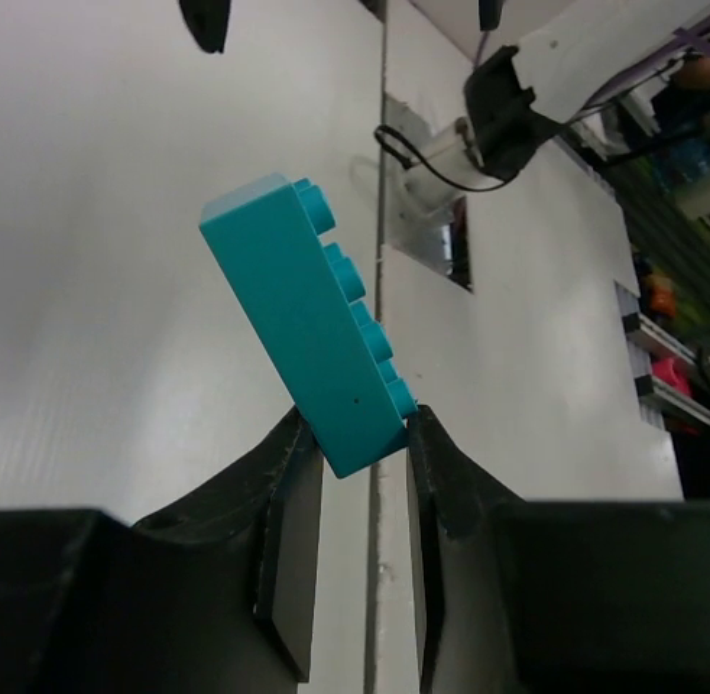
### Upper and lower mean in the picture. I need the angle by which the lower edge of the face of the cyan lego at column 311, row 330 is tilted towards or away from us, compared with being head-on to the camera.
21° away from us

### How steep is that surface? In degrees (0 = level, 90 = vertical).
55°

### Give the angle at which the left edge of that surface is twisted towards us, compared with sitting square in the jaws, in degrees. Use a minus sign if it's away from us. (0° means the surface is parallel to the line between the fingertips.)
8

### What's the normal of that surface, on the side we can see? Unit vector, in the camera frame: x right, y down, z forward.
x=0.09, y=0.38, z=-0.92

